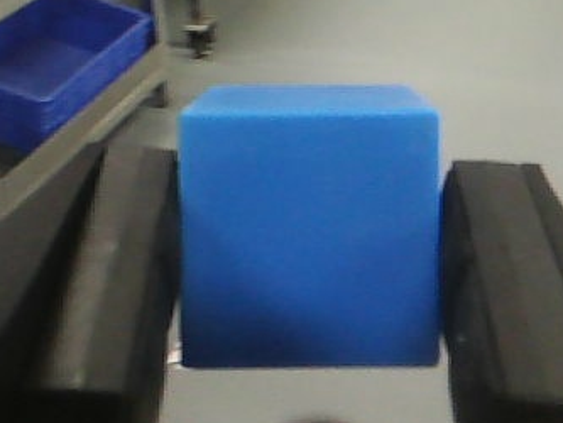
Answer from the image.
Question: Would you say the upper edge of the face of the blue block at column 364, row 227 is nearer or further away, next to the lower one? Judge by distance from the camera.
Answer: Nearer.

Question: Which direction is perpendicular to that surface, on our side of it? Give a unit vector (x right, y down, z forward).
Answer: [-0.02, 0.37, -0.93]

